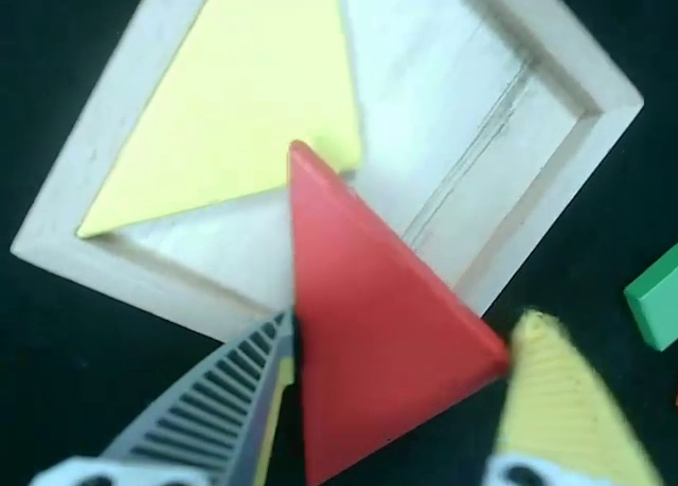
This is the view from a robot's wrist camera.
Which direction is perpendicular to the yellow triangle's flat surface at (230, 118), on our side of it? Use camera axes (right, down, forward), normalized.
(0.32, 0.31, -0.90)
